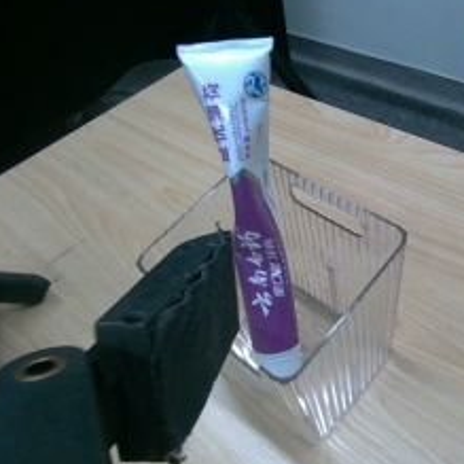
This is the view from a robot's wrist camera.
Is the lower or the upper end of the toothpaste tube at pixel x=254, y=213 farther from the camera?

lower

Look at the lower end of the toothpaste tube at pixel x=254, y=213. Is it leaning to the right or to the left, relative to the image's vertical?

right

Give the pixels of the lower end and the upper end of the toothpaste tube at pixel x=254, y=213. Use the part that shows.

x=283, y=378 and x=225, y=41

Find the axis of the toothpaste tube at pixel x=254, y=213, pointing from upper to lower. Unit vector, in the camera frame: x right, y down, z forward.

[0.17, 0.94, 0.30]

